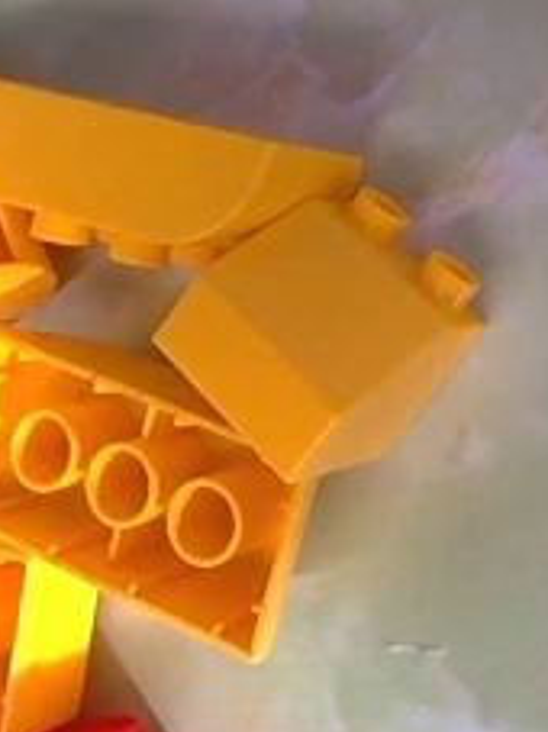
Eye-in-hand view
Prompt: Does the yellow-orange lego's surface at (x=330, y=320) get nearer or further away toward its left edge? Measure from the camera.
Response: Nearer.

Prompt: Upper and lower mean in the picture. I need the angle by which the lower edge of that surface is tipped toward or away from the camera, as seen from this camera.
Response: 29 degrees toward.

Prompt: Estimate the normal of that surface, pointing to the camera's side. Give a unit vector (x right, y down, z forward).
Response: (0.10, -0.45, -0.89)

